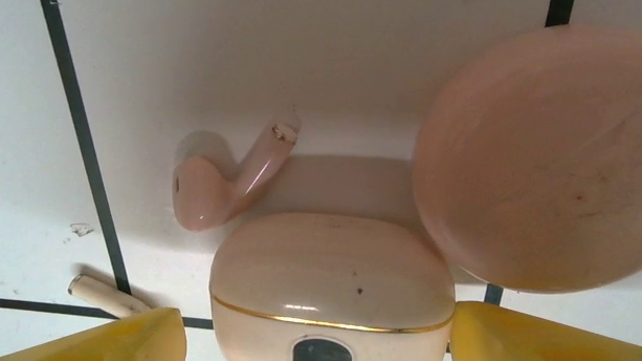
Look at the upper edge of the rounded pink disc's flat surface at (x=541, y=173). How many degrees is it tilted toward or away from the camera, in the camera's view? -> toward by 24°
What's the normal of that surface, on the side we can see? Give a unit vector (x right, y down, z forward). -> [-0.19, 0.40, -0.90]
